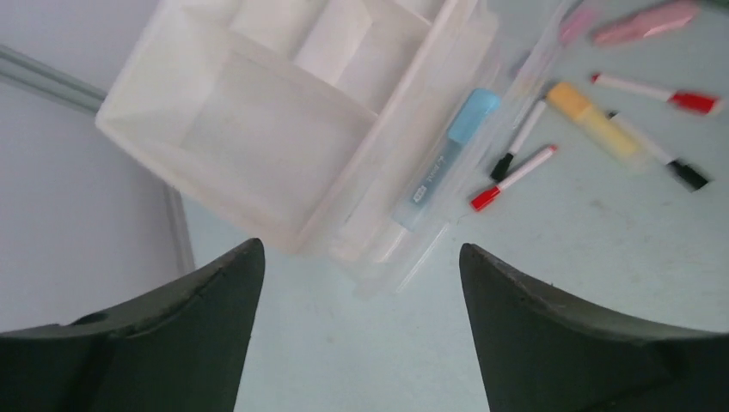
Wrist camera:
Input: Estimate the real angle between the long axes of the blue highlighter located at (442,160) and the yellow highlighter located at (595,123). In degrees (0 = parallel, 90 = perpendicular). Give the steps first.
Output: Ends: upper (488,89); lower (400,225)
Axis, lower to upper (right, down, forward): [0.53, -0.84, -0.12]
Other ends: left (553,87); right (639,162)
Other axis, right to left: [-0.66, -0.72, 0.21]
Result: 76°
